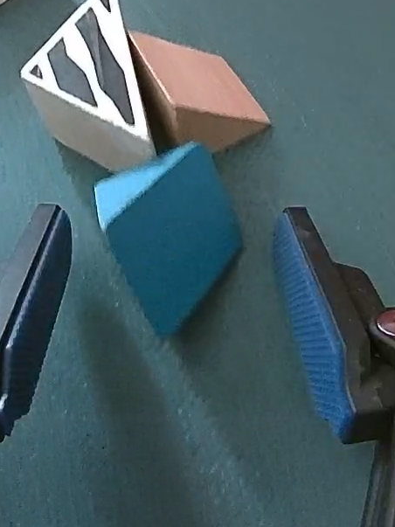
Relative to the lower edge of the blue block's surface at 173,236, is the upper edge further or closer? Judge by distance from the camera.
closer
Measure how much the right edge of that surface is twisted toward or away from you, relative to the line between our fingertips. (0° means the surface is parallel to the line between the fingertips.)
away by 43 degrees
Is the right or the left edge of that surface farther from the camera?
right
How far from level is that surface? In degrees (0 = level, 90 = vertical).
58 degrees
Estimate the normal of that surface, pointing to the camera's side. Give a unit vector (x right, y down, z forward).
x=0.72, y=0.14, z=-0.68
